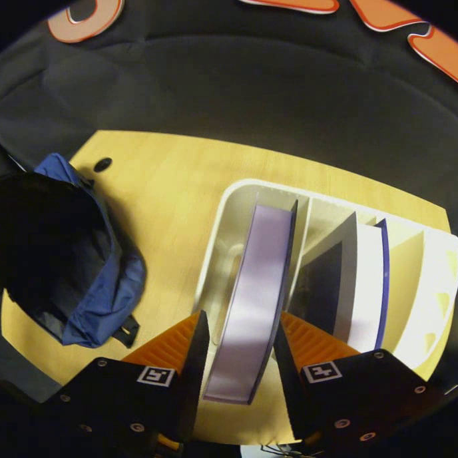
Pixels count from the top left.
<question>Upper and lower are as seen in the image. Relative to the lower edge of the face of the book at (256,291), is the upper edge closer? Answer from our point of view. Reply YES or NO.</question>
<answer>NO</answer>
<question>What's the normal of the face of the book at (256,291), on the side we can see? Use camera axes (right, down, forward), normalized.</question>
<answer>x=0.01, y=-0.47, z=-0.88</answer>
